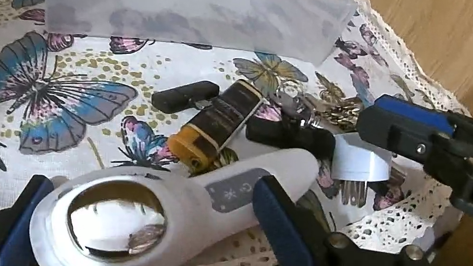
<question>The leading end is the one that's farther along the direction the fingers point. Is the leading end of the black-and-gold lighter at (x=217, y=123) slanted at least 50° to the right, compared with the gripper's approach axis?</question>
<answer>Nope</answer>
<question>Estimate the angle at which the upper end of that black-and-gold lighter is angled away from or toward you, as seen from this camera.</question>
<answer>Away by 49°</answer>
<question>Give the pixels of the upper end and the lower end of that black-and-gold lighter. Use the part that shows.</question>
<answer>(x=253, y=85) and (x=181, y=161)</answer>
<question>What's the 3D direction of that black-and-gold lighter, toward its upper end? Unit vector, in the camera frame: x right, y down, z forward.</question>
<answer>x=0.42, y=-0.51, z=0.75</answer>
